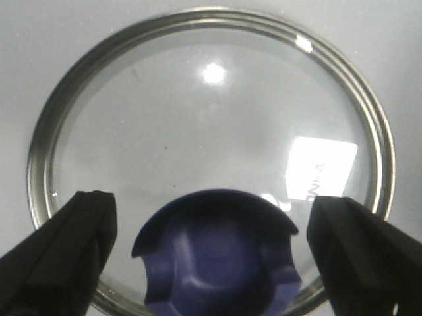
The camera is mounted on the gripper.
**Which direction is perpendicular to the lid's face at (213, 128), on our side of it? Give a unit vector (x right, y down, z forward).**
(0.03, 0.37, -0.93)

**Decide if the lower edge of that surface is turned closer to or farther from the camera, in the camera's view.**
Farther

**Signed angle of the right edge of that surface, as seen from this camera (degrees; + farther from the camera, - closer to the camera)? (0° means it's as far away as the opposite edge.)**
2

